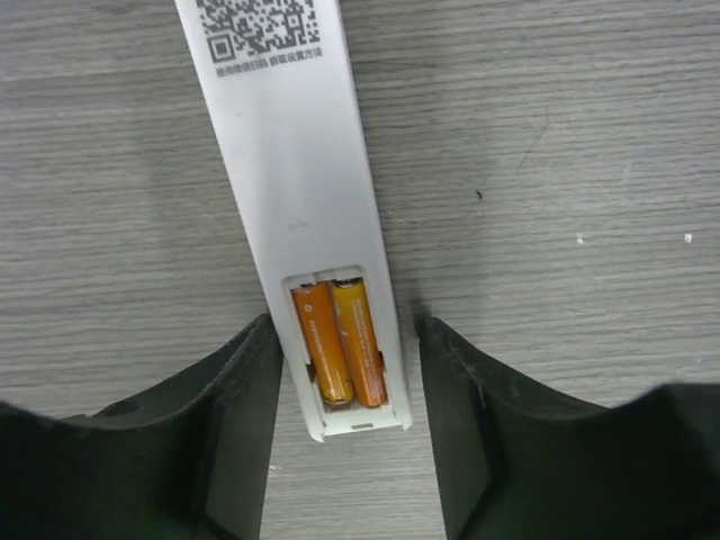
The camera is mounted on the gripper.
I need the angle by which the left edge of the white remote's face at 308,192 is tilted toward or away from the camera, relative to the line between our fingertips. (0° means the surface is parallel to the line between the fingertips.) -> 0 degrees
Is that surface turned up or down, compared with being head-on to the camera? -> down
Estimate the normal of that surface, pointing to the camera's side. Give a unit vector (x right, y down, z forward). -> x=0.01, y=0.40, z=-0.92
